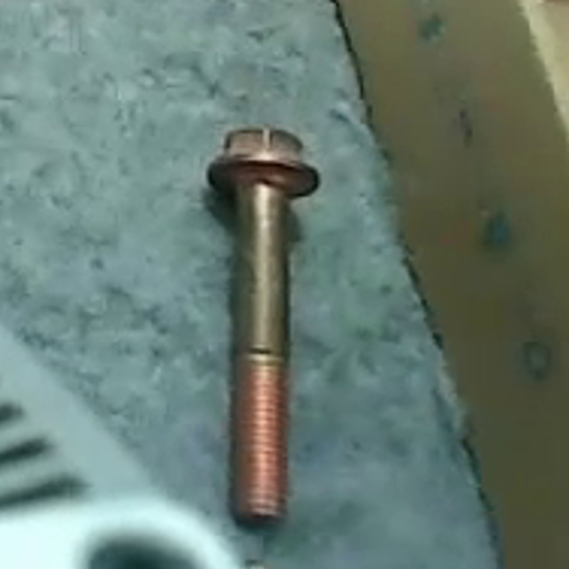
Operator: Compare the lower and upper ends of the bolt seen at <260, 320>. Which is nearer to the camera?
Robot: lower
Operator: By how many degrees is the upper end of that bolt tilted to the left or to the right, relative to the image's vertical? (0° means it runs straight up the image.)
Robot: right by 1°
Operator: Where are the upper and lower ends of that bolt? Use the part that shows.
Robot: <264, 128> and <256, 524>
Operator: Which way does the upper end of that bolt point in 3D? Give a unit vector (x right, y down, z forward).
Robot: x=0.05, y=-0.92, z=0.39
